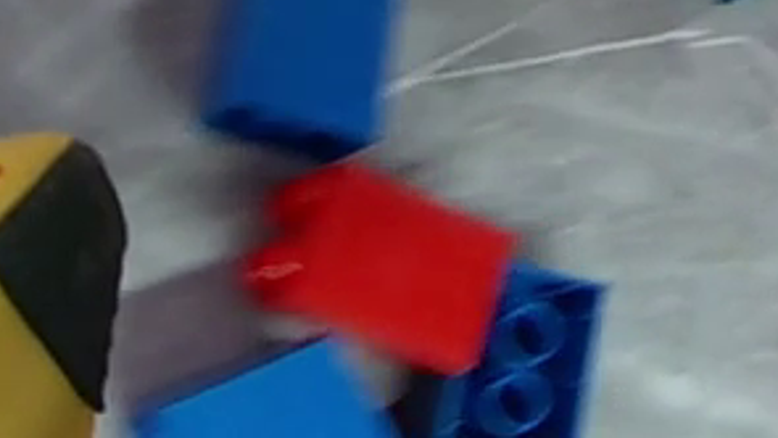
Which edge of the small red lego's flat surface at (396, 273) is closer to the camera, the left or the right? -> The left edge
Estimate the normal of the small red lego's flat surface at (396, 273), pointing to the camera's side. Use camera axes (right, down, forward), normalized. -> [0.37, -0.10, -0.92]
